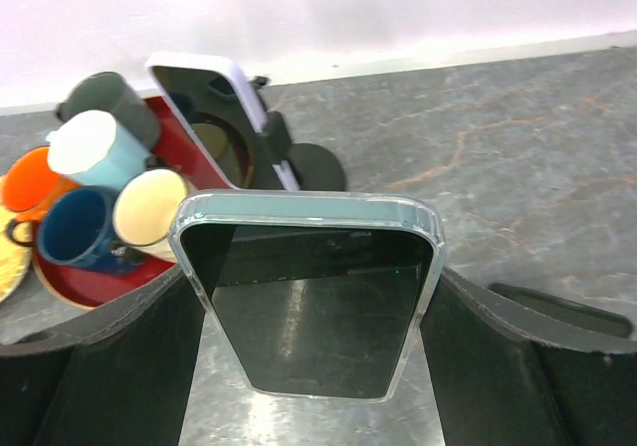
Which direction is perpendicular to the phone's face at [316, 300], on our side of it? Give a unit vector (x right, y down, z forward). (-0.07, 0.73, -0.68)
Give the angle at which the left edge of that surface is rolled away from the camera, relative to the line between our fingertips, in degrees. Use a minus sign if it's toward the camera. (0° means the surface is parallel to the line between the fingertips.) 5
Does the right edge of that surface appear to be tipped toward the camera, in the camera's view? yep
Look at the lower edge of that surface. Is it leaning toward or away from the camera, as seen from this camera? away from the camera
